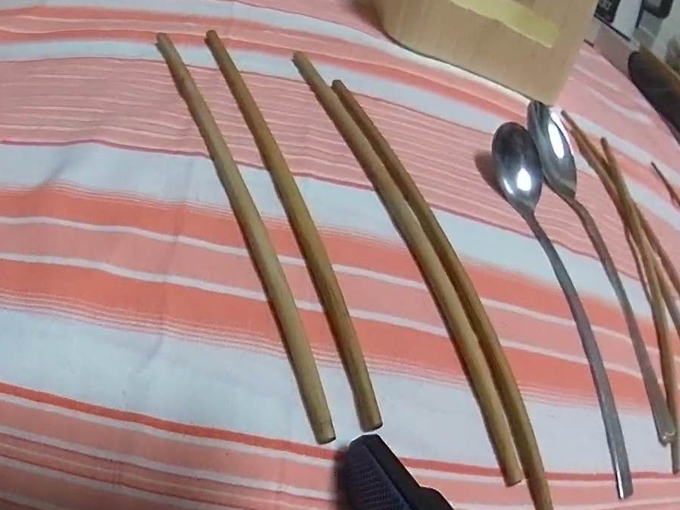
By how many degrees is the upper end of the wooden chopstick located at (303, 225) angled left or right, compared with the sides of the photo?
23 degrees left
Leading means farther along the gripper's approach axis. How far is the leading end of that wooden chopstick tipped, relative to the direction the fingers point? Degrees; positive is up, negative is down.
41
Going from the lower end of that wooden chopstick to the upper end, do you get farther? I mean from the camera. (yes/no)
yes
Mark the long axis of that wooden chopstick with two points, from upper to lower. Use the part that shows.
(207, 32) and (375, 429)
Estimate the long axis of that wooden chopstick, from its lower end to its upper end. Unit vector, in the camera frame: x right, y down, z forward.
x=-0.34, y=-0.76, z=0.55
